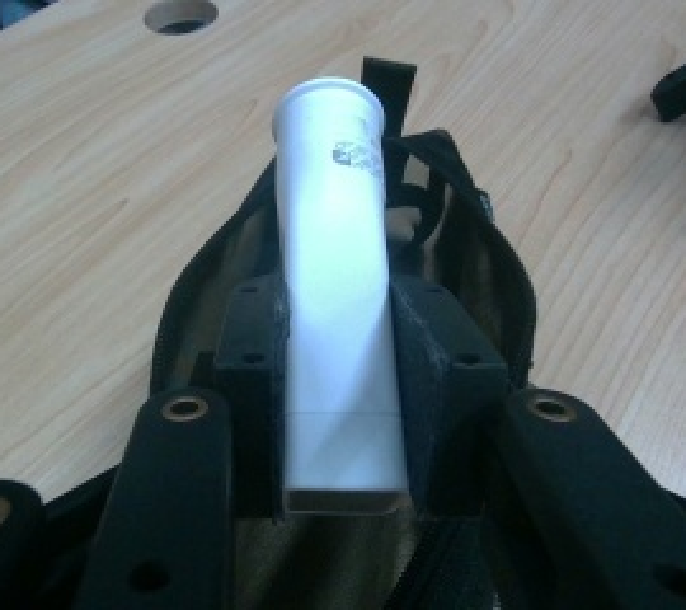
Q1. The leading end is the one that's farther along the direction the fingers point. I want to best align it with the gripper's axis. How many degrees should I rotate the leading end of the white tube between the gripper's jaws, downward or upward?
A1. turn it down by 44 degrees

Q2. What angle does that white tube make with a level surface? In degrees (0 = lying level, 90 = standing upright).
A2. 7 degrees

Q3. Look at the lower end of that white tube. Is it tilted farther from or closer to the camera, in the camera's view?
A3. closer

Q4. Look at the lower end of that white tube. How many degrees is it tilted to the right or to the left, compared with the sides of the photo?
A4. right by 3 degrees

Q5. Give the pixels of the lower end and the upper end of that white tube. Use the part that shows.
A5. [347, 514] and [328, 77]

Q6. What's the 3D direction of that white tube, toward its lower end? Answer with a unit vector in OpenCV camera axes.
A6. x=0.04, y=0.88, z=-0.47

